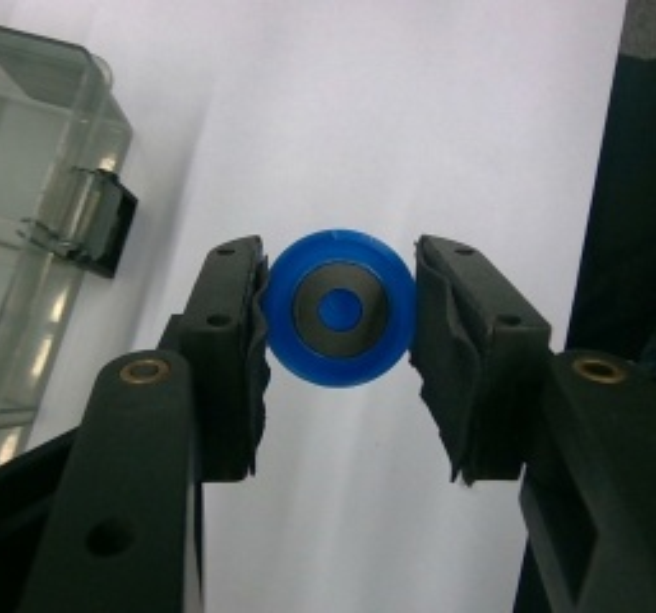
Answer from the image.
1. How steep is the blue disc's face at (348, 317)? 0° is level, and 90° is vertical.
15 deg.
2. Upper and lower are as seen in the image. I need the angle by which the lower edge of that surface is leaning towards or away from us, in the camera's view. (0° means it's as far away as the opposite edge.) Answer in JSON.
{"direction": "away", "degrees": 8}
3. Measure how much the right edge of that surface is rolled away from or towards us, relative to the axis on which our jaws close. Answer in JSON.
{"direction": "none", "degrees": 0}
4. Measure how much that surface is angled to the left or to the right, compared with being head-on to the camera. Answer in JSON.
{"direction": "right", "degrees": 5}
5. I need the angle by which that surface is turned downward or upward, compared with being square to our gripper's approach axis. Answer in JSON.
{"direction": "up", "degrees": 11}
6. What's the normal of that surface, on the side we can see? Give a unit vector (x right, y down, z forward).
[0.05, 0.11, -0.99]
